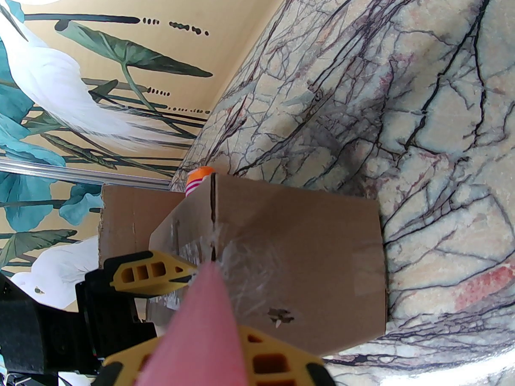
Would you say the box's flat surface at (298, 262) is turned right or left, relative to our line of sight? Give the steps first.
Normal (right, down, forward): (0.47, -0.27, -0.84)
Result: right

